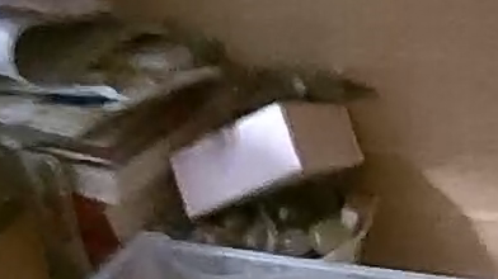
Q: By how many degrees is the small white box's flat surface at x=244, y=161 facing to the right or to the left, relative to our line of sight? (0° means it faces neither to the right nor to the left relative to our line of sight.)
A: left by 32 degrees
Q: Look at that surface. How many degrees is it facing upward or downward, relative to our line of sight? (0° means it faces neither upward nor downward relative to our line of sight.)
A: down by 8 degrees
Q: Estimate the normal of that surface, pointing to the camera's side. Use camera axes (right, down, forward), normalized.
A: x=-0.53, y=0.09, z=-0.84
